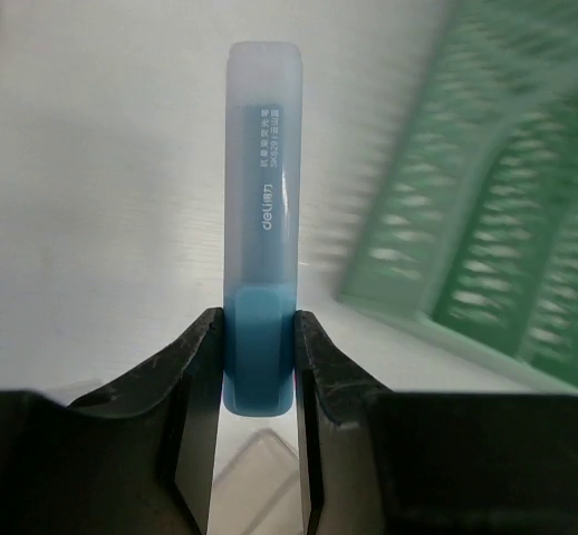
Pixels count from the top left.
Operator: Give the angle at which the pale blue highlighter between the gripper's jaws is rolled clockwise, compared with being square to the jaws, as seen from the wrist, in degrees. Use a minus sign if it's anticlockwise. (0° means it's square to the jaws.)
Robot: 2
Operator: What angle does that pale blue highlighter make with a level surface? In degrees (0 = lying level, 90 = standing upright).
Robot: 5°
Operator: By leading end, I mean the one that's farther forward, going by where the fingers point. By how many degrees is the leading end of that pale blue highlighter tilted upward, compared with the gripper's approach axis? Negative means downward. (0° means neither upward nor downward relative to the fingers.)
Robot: 47
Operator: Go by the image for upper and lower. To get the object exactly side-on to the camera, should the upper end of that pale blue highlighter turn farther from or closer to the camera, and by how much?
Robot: turn it farther from the camera by 4°
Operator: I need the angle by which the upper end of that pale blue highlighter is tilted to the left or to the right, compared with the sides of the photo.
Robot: right by 1°
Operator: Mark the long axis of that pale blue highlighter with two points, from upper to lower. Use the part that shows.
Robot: x=265, y=41 and x=255, y=417
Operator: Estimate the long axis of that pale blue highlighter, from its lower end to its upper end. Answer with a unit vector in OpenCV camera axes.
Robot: x=0.03, y=-0.99, z=-0.13
